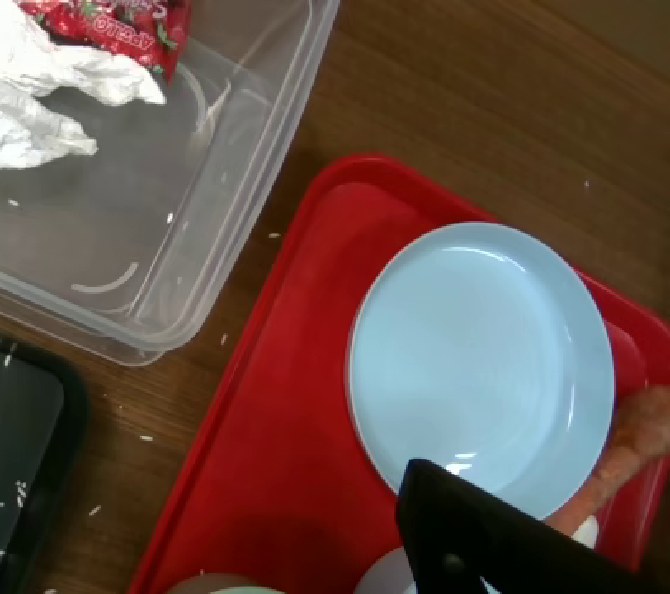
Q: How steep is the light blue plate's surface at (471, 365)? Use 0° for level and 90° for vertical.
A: 1 degree
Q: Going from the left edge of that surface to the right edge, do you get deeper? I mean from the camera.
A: Yes
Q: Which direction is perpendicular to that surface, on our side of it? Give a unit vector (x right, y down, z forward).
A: x=0.50, y=-0.08, z=-0.86
